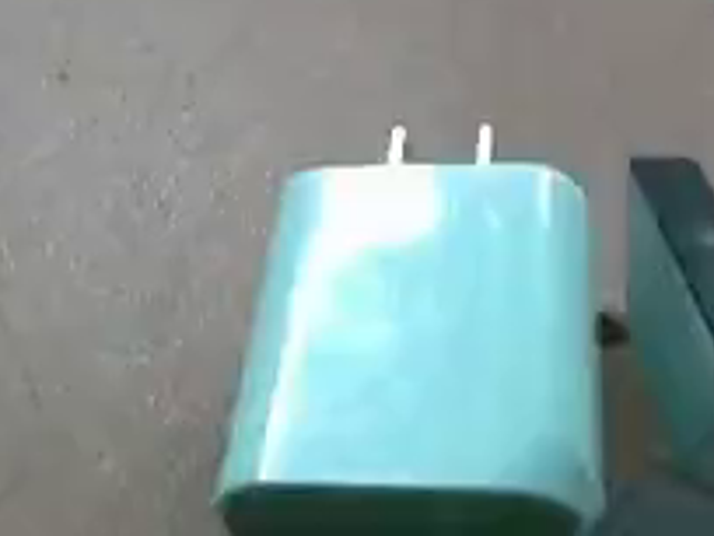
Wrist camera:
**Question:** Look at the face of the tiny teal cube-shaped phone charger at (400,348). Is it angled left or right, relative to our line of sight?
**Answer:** left

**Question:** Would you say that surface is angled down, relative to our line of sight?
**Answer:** no

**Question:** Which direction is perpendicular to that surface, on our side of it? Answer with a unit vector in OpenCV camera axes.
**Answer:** [-0.18, -0.53, -0.83]

